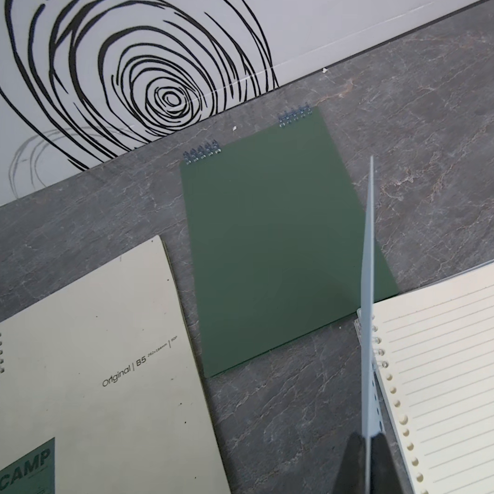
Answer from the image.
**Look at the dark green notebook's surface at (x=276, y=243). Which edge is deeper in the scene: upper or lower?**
the upper edge

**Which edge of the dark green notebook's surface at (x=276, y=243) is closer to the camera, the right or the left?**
the right edge

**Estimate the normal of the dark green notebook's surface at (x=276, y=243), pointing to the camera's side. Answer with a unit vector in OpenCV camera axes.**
(-0.44, -0.48, -0.76)

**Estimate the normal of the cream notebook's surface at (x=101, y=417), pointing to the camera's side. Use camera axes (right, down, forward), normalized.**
(-0.45, -0.48, -0.75)

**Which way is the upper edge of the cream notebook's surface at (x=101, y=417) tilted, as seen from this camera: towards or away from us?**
away from us

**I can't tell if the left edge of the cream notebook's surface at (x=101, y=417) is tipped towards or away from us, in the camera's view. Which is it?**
away from us

